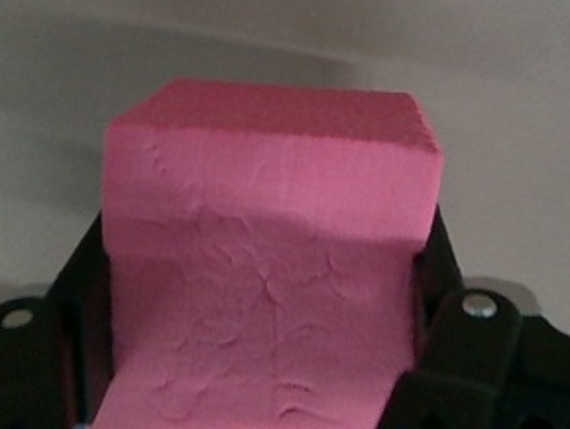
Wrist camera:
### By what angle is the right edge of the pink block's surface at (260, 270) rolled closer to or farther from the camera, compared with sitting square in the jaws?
2° closer to the camera

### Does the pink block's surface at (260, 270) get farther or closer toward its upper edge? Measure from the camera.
closer

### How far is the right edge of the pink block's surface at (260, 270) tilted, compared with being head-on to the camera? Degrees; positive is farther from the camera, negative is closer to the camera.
-6

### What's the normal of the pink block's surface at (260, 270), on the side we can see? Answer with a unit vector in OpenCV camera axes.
[-0.06, 0.34, -0.94]

